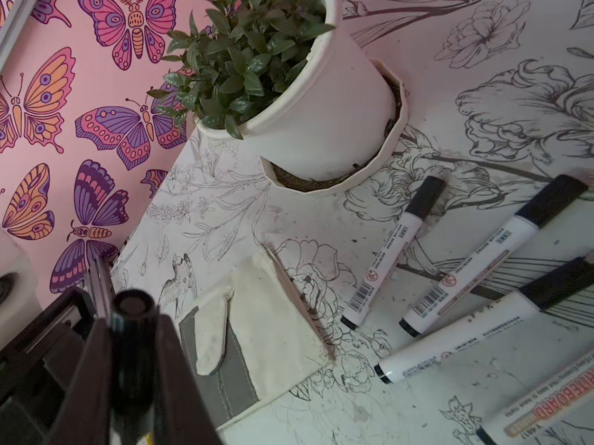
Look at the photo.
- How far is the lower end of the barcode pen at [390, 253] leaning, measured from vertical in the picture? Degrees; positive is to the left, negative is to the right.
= 32
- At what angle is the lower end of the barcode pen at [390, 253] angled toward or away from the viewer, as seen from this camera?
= Toward the viewer by 4 degrees
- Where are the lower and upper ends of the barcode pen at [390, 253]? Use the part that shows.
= [346, 325] and [438, 176]
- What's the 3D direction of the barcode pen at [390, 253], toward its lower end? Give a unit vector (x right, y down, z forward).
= x=-0.52, y=0.86, z=-0.02
